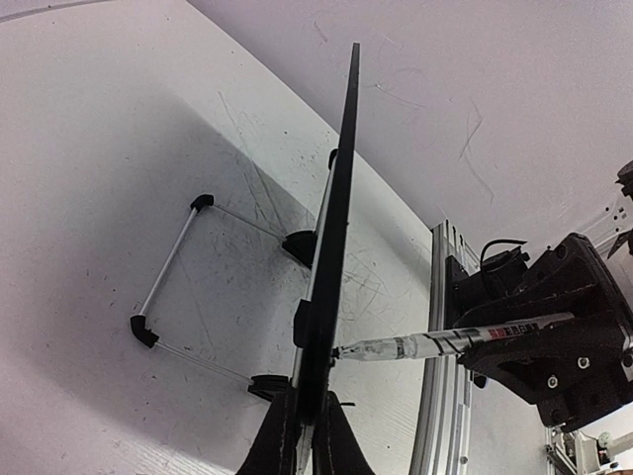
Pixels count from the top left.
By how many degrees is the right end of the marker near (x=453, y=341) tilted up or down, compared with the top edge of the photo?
up by 10°
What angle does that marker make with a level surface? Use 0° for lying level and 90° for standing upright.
38°
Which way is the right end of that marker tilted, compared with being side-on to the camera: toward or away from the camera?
away from the camera
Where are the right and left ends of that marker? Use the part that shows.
(x=572, y=314) and (x=333, y=356)
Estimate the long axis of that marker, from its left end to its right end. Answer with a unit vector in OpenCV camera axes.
(1.00, -0.05, 0.08)
